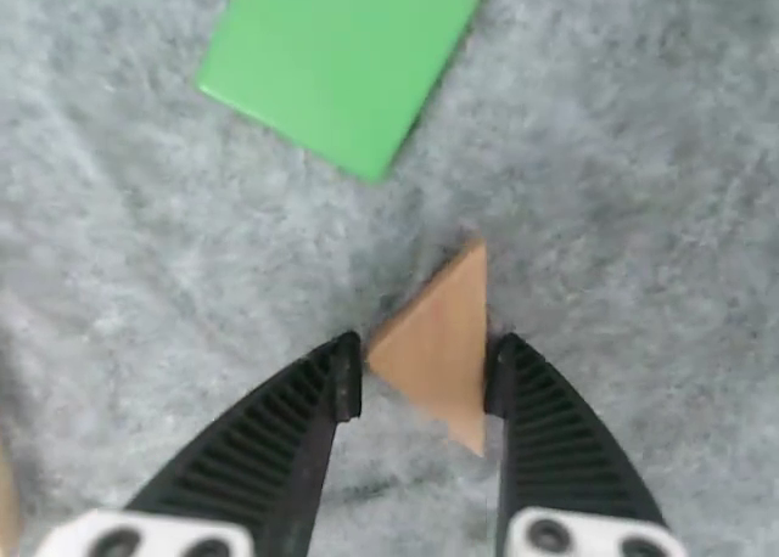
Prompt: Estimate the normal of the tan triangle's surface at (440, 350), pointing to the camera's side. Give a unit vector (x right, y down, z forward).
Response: (0.07, 0.34, -0.94)

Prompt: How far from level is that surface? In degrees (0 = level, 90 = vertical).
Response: 2 degrees

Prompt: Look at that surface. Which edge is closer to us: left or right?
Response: The left edge

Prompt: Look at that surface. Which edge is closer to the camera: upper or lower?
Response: The upper edge

